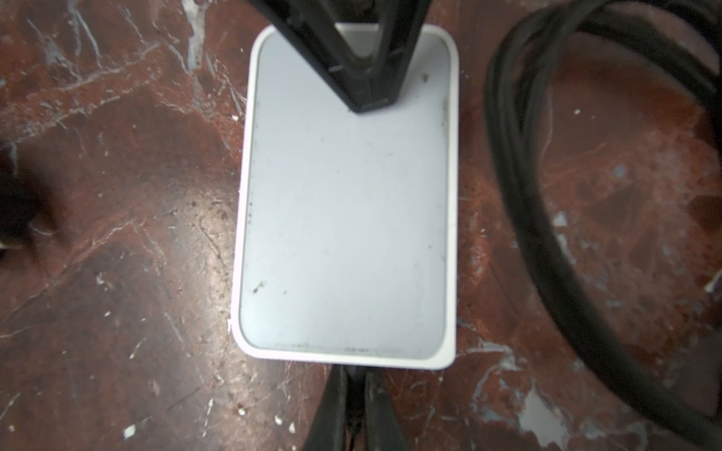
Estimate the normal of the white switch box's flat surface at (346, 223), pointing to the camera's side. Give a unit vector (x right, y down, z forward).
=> (-0.03, -0.11, -0.99)
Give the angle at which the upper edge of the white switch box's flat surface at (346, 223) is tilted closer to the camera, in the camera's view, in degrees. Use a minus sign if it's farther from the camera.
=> -7
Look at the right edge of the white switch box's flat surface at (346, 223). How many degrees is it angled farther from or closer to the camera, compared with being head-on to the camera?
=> 5 degrees closer
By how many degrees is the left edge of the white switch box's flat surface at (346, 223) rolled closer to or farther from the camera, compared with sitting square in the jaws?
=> 4 degrees farther
